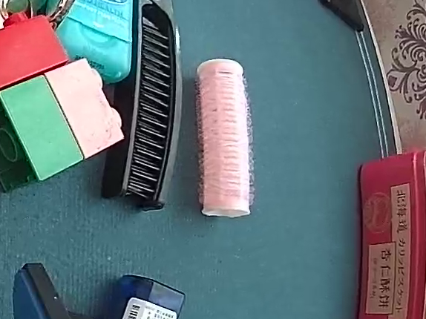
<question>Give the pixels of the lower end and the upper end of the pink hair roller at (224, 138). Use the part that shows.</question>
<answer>(226, 217) and (215, 59)</answer>
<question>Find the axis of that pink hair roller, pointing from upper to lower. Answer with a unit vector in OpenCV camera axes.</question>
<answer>(0.04, 0.97, -0.26)</answer>
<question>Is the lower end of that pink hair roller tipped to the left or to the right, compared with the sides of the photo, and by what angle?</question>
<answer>4° right</answer>
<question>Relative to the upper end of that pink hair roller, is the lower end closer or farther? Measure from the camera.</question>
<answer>closer</answer>
